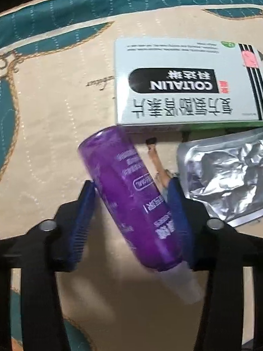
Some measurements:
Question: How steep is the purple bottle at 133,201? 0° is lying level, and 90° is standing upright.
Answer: 1 degree

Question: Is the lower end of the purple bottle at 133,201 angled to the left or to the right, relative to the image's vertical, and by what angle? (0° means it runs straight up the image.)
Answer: 28 degrees to the right

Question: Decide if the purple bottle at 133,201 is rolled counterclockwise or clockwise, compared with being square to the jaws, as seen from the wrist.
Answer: counterclockwise

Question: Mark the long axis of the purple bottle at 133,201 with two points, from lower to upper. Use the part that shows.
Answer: 170,268 and 98,131

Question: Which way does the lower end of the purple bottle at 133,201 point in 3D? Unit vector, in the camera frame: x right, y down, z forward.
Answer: x=0.46, y=0.89, z=-0.03

